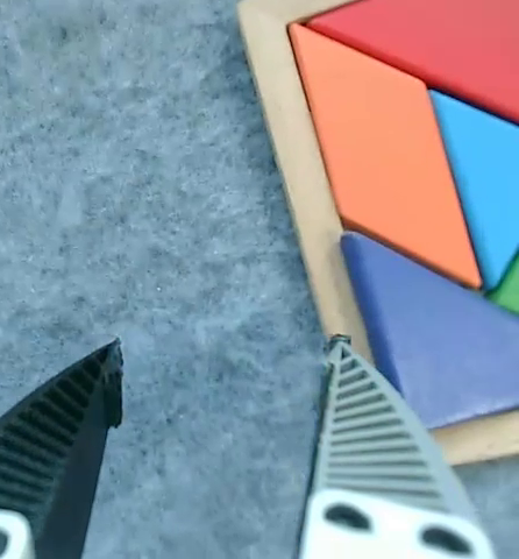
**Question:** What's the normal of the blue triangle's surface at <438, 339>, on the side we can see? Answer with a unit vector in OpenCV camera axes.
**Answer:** [0.00, -0.02, -1.00]

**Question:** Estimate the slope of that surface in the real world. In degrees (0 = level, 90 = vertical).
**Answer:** 2°

